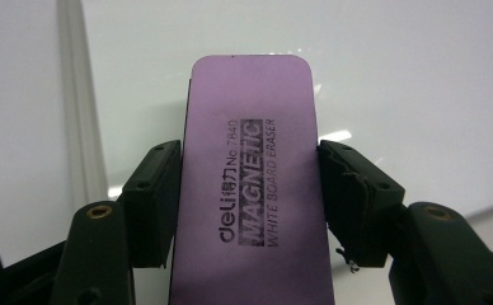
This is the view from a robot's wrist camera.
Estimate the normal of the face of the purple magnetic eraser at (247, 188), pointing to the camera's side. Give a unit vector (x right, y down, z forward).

[0.03, -0.38, -0.92]

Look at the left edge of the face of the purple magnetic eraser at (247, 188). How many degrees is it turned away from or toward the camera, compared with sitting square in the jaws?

away by 3 deg

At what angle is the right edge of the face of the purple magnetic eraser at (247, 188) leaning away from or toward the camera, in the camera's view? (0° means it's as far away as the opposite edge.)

away by 2 deg

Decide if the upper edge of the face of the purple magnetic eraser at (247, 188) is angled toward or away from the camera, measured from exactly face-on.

away

